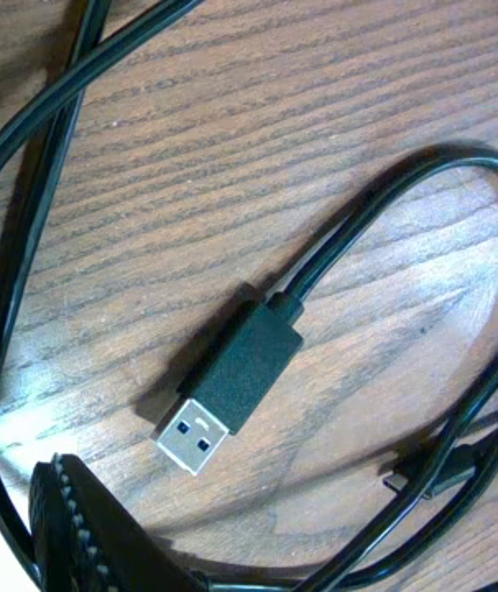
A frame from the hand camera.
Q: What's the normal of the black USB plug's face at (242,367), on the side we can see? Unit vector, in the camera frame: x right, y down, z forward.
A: x=0.65, y=0.17, z=-0.74
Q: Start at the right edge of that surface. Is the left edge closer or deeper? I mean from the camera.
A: closer
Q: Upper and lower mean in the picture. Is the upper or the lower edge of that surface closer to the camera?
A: the upper edge
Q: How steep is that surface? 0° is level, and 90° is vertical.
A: 7°
